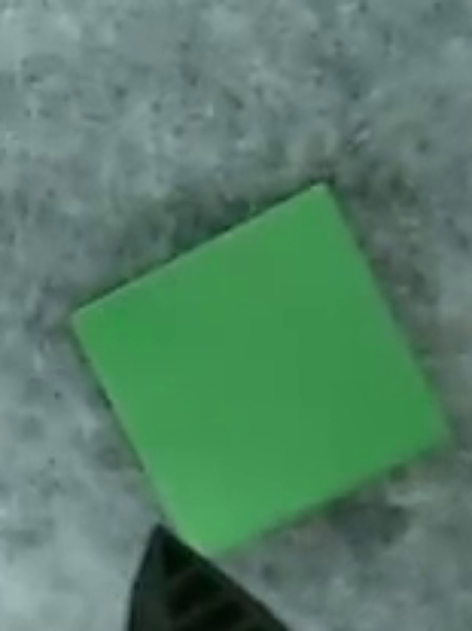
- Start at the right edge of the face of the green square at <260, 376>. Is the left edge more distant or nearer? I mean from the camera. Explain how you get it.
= Normal (right, down, forward): [0.17, 0.01, -0.99]
Result: nearer
